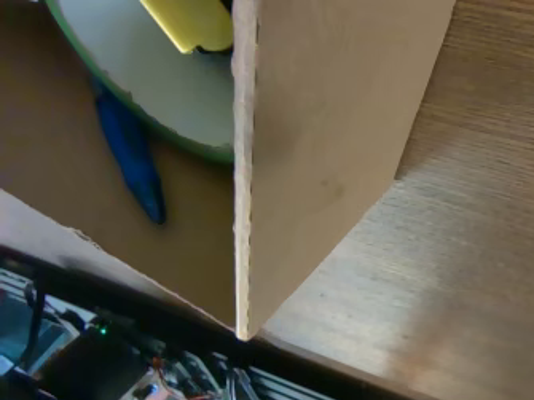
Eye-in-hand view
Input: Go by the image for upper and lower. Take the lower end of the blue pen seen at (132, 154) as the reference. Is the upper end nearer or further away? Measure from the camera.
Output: Further away.
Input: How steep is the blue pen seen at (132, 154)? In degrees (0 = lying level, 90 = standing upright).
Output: 30 degrees.
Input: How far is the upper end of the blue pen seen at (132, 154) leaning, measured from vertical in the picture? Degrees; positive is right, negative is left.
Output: -24
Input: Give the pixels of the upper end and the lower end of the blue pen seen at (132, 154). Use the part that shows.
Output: (98, 78) and (162, 223)
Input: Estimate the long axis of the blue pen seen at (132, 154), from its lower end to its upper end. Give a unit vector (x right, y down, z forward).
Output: x=-0.34, y=-0.80, z=0.49
